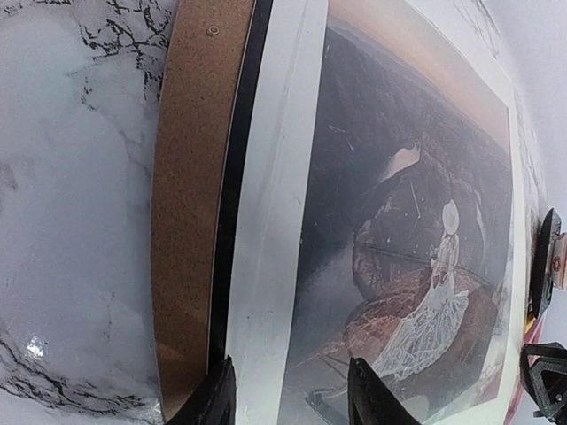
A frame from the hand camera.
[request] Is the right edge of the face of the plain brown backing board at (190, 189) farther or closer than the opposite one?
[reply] farther
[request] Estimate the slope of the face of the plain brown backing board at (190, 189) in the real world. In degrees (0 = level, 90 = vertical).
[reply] 1 degree
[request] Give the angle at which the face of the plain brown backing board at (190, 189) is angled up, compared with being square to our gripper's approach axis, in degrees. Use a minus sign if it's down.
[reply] 20
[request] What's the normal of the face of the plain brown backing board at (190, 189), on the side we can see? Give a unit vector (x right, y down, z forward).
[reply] x=0.50, y=0.04, z=-0.86
